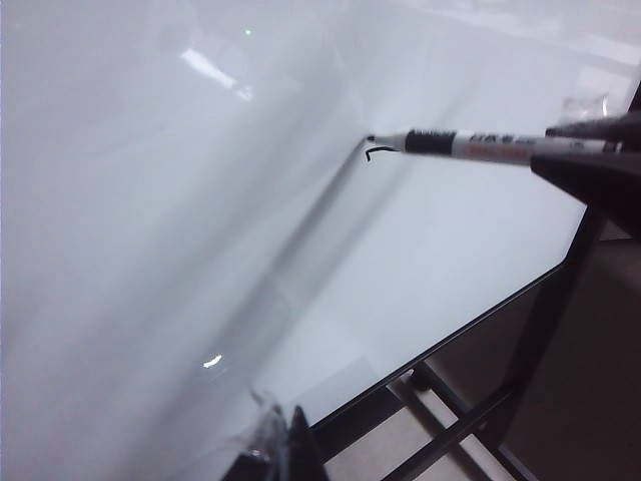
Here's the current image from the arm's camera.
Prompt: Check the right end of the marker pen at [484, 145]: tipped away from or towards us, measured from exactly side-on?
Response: towards us

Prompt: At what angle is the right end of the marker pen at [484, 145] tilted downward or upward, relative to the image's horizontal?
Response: downward by 2 degrees

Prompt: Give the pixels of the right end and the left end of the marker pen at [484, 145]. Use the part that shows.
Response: [622, 150] and [367, 141]

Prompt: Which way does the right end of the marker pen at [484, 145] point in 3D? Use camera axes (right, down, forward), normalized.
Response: x=0.72, y=0.17, z=-0.68

